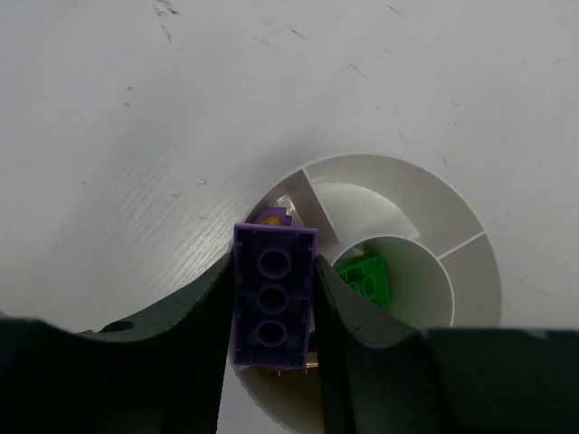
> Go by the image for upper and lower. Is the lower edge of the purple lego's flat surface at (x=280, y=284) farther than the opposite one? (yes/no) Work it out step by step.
Normal (right, down, forward): x=-0.04, y=0.11, z=-0.99
Result: Yes.
